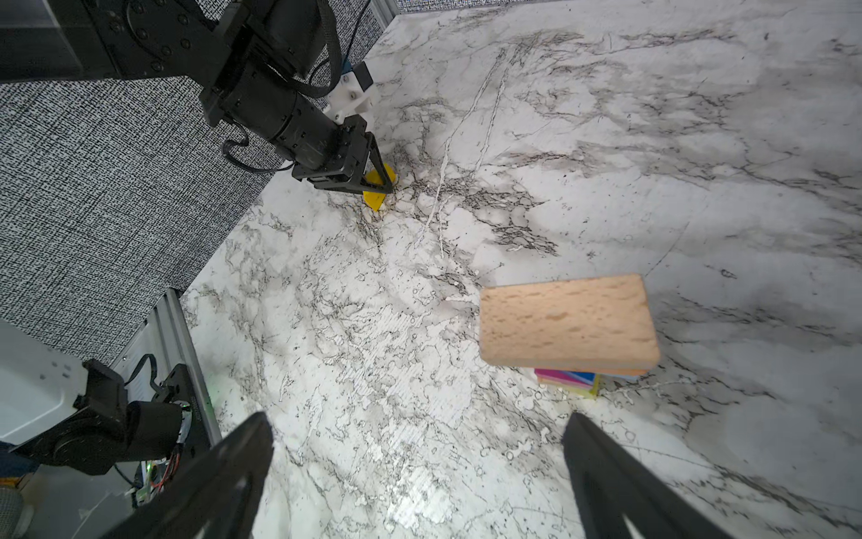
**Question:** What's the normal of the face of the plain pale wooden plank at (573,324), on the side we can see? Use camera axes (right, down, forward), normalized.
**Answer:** [-0.42, -0.41, -0.81]

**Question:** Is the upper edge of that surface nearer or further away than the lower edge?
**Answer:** Further away.

